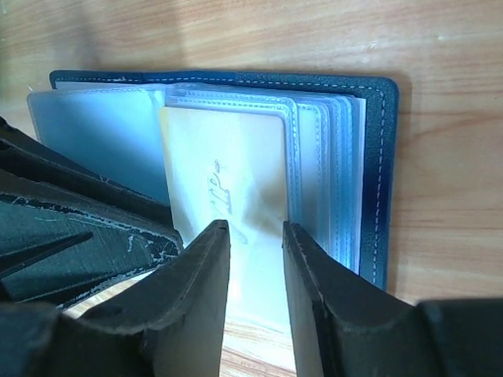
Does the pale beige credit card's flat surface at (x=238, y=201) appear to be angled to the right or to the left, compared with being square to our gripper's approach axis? left
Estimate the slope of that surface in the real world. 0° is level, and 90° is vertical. 4 degrees
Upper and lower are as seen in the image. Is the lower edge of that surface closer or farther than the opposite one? farther
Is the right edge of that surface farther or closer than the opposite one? closer
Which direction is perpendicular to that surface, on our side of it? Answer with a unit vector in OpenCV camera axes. (-0.50, 0.41, -0.76)
